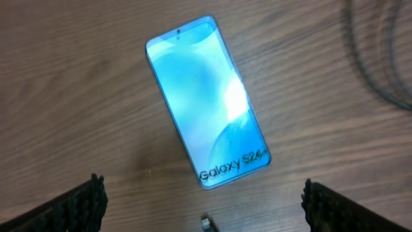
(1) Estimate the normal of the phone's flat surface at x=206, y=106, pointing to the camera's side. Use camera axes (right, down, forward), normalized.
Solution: (-0.04, 0.01, -1.00)
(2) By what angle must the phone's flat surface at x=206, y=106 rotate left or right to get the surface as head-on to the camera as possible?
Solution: turn it 2 degrees right
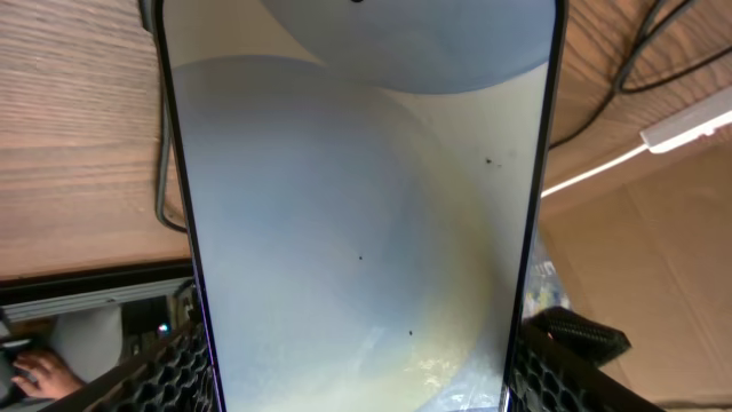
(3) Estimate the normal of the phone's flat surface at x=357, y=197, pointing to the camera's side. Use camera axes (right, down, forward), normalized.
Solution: (0.02, 0.28, -0.96)
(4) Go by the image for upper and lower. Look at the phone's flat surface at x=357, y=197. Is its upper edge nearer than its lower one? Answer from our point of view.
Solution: yes
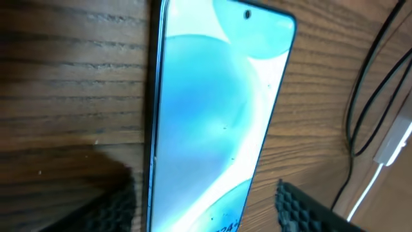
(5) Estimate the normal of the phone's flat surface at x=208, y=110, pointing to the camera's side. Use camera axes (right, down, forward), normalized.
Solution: (0.56, 0.39, -0.73)
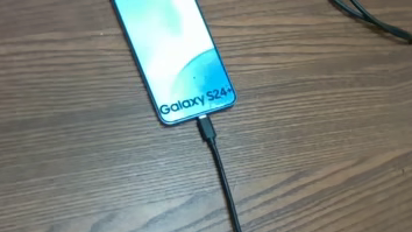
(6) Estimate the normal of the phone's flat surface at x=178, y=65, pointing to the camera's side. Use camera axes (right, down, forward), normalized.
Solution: (0.17, -0.37, -0.91)
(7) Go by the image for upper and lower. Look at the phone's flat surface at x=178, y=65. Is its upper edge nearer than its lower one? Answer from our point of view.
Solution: no
